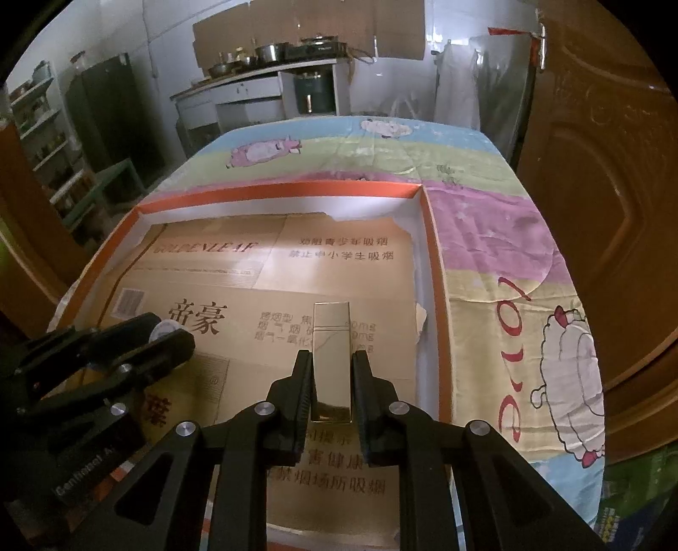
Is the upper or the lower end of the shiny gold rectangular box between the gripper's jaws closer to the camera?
Lower
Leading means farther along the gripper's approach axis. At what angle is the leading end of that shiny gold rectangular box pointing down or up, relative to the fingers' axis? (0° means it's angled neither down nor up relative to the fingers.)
38 degrees up
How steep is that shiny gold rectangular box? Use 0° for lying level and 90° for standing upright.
0 degrees
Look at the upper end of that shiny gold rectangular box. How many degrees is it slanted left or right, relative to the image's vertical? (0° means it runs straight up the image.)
2 degrees left
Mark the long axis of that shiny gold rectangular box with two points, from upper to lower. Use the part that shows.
(329,302) and (334,422)
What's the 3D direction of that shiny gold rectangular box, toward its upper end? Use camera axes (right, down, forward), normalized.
(-0.05, -0.76, 0.65)
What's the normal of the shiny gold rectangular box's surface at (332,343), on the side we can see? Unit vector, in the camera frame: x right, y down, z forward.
(-0.02, -0.68, -0.73)
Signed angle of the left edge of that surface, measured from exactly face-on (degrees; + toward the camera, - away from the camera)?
-3
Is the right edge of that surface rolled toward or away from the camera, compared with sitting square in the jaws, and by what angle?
2 degrees toward
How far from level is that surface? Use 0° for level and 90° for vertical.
3 degrees
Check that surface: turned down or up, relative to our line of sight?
Up
